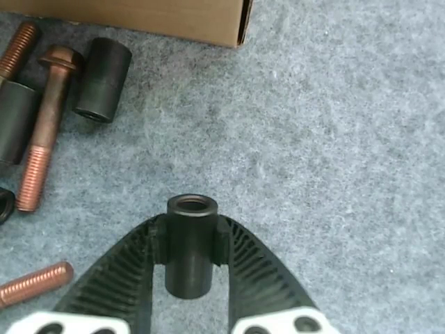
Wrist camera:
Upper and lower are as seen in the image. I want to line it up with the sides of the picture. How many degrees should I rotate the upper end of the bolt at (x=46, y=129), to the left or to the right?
Turn it 15 deg left
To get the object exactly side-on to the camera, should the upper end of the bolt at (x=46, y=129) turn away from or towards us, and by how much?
Turn it 3 deg towards us
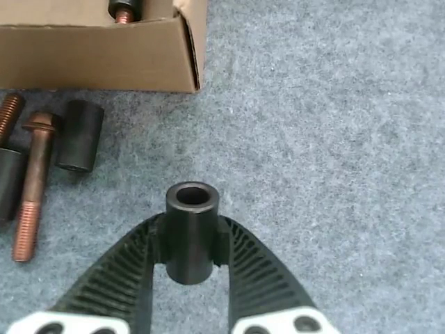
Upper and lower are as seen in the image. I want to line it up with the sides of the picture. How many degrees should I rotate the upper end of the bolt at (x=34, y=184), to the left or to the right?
Turn it 9 deg left
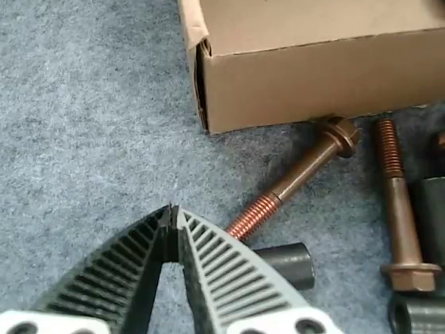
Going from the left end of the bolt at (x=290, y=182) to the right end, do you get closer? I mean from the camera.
No
